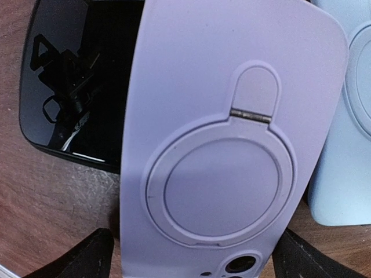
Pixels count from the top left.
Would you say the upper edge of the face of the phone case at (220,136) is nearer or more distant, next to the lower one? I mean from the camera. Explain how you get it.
Normal (right, down, forward): (0.04, 0.31, -0.95)
Result: Nearer.
